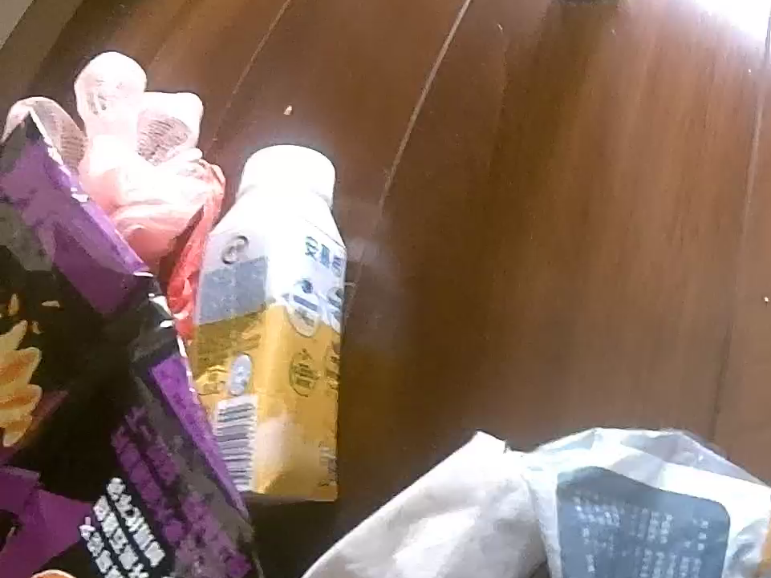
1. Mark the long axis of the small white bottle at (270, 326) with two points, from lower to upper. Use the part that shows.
(283, 506) and (280, 145)
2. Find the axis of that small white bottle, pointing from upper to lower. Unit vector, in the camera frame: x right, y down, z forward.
x=0.07, y=0.92, z=-0.38
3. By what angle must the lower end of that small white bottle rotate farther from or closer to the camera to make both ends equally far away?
Turn it farther from the camera by 22 degrees
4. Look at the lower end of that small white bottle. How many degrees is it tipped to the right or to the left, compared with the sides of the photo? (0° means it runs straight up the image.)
Right by 1 degree
